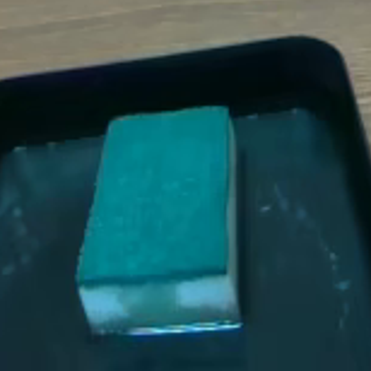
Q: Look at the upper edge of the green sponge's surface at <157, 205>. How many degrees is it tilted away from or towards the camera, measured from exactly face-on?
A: away from the camera by 45°
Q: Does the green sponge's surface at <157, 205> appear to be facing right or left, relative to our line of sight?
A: left
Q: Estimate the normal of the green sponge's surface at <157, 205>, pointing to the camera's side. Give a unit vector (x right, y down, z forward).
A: x=-0.17, y=-0.71, z=-0.68
